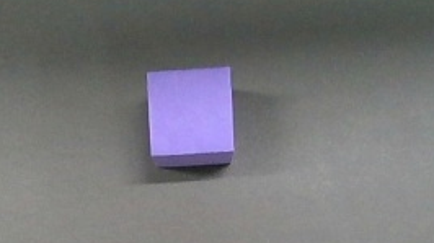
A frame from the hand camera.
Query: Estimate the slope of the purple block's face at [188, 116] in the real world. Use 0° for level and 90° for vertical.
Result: 2°.
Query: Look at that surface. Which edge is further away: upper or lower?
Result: Upper.
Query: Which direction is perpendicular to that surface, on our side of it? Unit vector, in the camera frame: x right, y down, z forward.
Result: x=0.02, y=-0.18, z=-0.98
